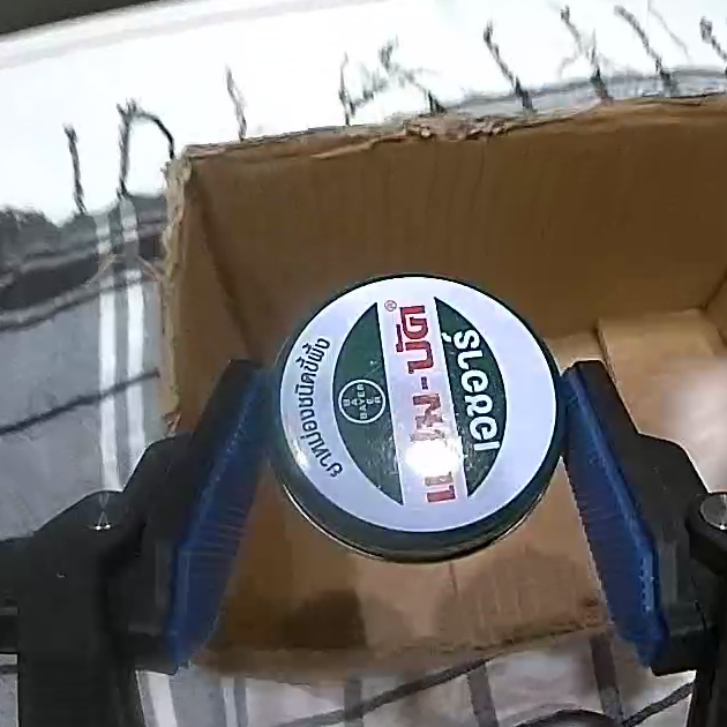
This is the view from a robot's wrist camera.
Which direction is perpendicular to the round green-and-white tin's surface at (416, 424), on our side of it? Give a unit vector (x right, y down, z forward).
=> (-0.02, -0.37, -0.93)
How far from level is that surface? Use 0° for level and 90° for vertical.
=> 4 deg.
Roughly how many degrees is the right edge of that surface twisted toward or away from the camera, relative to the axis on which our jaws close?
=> Away from the camera by 2 deg.
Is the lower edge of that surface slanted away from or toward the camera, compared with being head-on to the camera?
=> Toward the camera.
